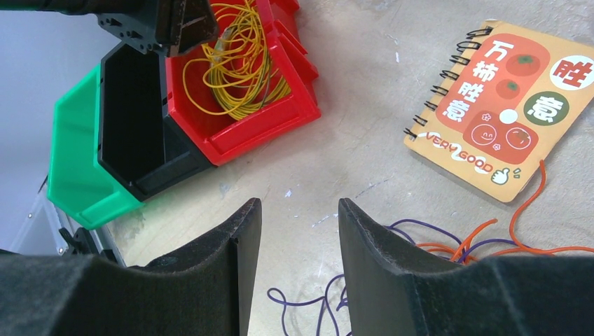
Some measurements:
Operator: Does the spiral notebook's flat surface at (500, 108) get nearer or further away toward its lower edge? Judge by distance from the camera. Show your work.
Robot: Normal (right, down, forward): x=-0.51, y=-0.20, z=-0.83
Result: nearer
